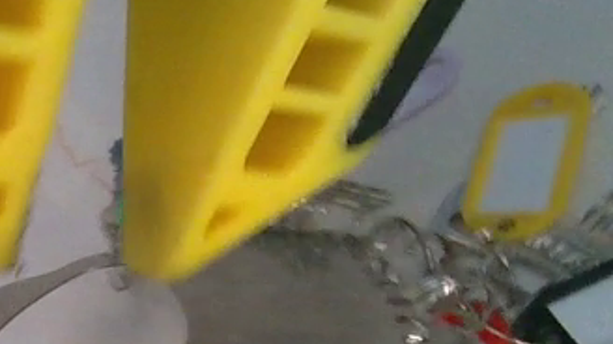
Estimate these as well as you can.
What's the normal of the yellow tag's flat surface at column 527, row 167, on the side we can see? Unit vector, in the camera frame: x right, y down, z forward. [-0.30, -0.64, -0.71]
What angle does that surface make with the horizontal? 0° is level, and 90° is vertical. 3°
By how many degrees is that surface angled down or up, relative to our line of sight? 40° up
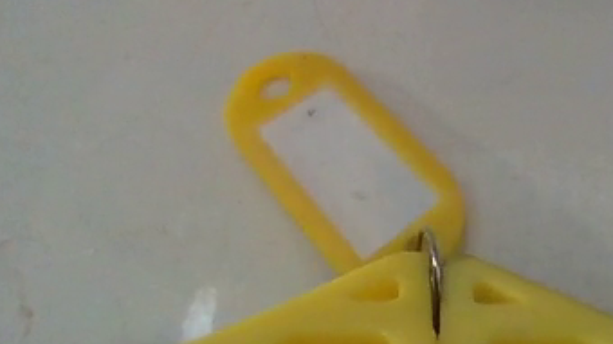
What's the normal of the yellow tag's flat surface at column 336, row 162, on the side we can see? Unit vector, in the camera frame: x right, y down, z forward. [-0.24, -0.44, -0.86]
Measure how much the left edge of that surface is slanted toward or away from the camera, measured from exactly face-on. 14° away from the camera
